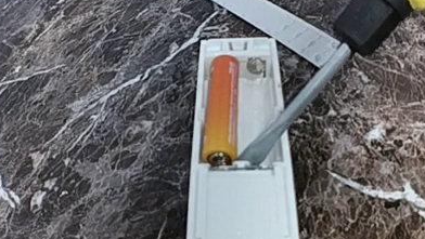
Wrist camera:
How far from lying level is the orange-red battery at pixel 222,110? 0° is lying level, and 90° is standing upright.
3 degrees

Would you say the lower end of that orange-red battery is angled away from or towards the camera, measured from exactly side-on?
towards

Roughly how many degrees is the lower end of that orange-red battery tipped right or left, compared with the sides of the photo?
4 degrees left

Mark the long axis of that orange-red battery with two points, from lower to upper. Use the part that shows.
218,166 and 226,55

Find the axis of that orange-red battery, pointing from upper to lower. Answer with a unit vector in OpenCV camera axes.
x=-0.08, y=0.78, z=-0.63

